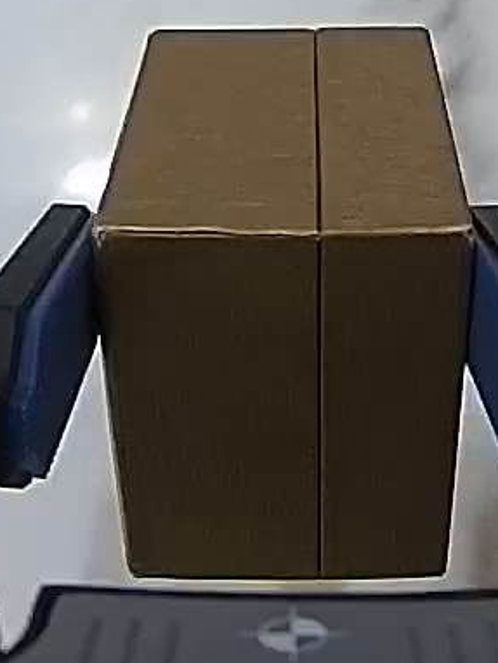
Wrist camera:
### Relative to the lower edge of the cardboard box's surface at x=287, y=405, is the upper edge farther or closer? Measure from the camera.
closer

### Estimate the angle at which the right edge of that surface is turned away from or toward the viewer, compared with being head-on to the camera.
3° toward

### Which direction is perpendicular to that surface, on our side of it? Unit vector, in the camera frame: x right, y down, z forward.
(-0.07, 0.60, -0.80)

